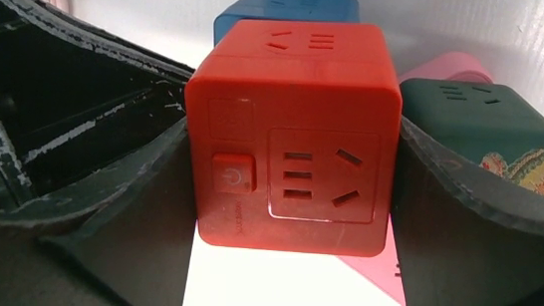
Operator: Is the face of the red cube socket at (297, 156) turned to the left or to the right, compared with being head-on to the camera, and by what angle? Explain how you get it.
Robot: Normal (right, down, forward): (-0.13, 0.50, -0.85)
Result: left by 5°
